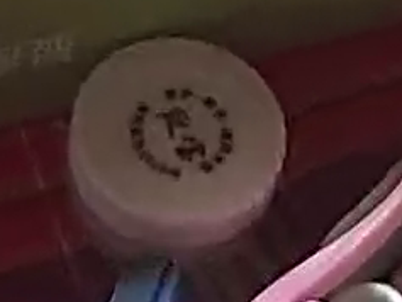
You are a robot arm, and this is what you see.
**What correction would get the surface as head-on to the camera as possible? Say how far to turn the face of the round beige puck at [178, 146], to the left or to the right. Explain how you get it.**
Normal (right, down, forward): x=0.14, y=-0.43, z=-0.89
Result: turn it 8 degrees left

